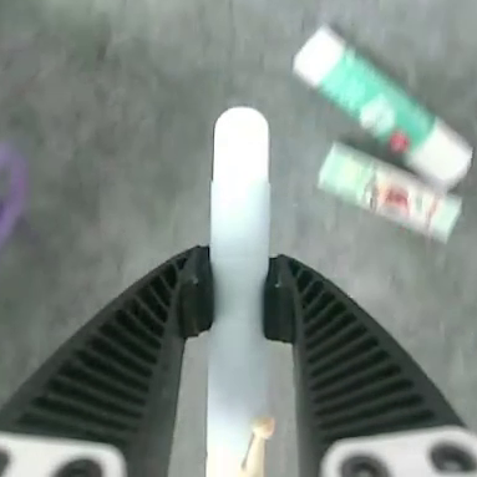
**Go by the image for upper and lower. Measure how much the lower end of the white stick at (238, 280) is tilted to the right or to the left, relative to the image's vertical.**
Left by 1 degree

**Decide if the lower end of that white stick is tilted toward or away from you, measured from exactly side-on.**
Away

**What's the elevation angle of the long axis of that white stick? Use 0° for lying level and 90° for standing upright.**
3 degrees

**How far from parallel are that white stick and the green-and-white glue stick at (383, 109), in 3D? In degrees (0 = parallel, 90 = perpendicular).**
54 degrees

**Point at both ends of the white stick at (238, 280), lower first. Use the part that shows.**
(234, 476) and (241, 107)

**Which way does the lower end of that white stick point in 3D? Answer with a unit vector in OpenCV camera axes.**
(-0.01, 0.97, 0.26)

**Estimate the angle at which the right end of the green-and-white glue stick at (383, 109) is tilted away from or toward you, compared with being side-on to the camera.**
Away by 10 degrees

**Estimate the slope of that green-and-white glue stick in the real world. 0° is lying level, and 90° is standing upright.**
1 degree

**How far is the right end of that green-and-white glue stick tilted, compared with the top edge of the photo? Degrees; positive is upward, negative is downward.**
-39

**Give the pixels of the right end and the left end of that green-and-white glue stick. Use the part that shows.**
(464, 173) and (304, 46)

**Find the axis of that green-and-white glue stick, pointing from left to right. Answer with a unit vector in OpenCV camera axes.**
(0.80, 0.59, 0.11)

